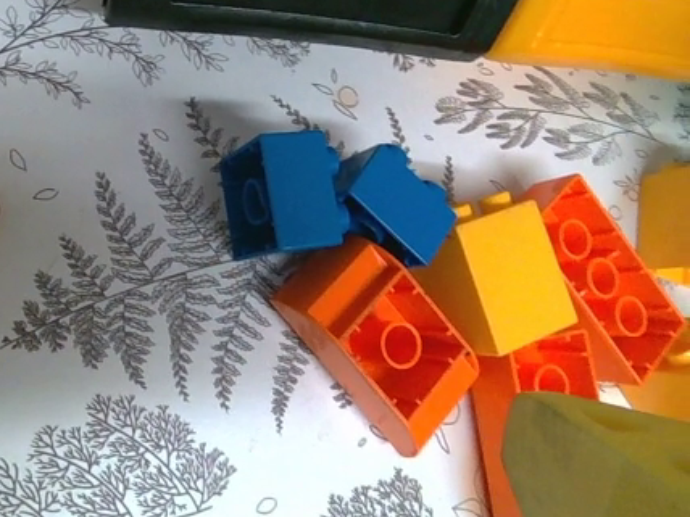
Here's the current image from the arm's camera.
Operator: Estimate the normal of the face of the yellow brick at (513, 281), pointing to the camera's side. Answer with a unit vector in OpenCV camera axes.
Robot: x=0.50, y=-0.10, z=-0.86
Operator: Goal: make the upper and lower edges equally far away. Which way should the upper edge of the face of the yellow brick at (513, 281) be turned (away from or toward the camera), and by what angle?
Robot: Turn it 6° toward the camera.
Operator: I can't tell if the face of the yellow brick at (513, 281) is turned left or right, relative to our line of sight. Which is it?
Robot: Right.
